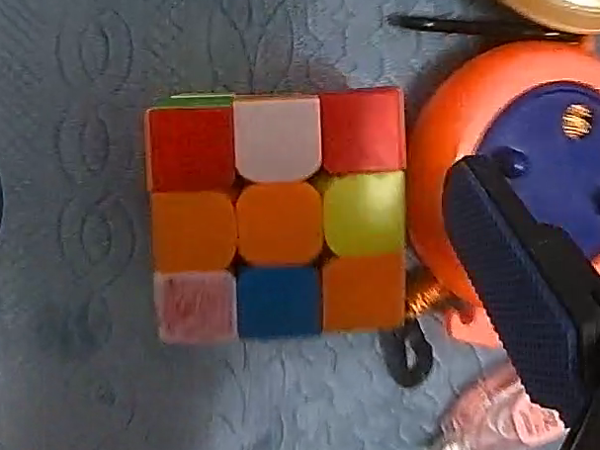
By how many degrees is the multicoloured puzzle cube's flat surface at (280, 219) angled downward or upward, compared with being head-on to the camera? 13° downward
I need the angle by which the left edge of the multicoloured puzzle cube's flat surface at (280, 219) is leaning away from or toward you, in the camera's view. 3° toward me
